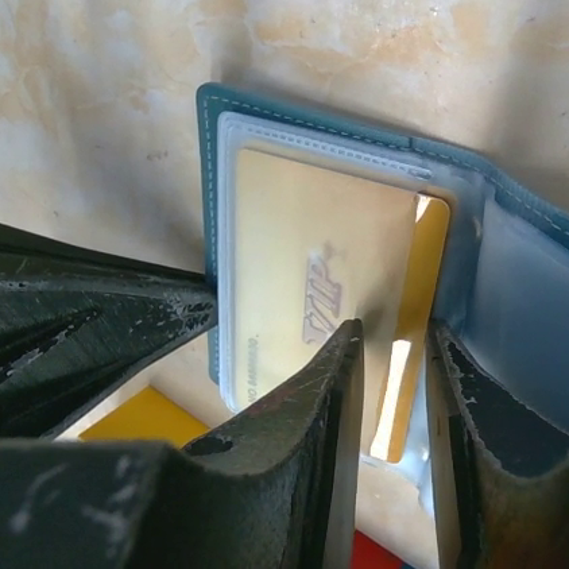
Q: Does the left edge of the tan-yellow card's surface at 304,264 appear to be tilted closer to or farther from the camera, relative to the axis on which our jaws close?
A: farther
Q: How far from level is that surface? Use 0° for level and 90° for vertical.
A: 2°
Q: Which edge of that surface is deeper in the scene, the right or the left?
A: left
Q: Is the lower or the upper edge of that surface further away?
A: lower
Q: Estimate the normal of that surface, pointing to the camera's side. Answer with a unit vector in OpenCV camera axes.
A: [-0.55, 0.44, -0.71]
